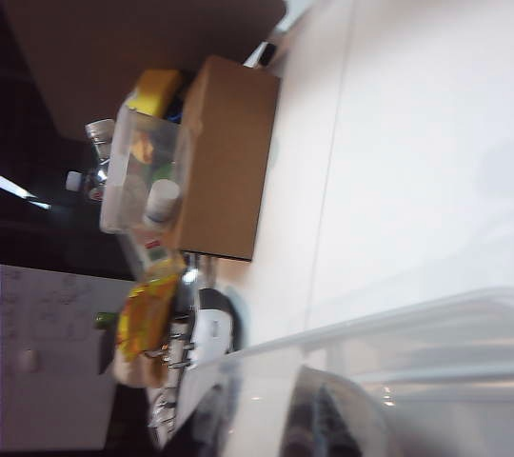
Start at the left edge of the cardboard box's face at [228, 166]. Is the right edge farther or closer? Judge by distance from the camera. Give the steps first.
Normal (right, down, forward): (0.32, -0.02, -0.95)
Result: Farther

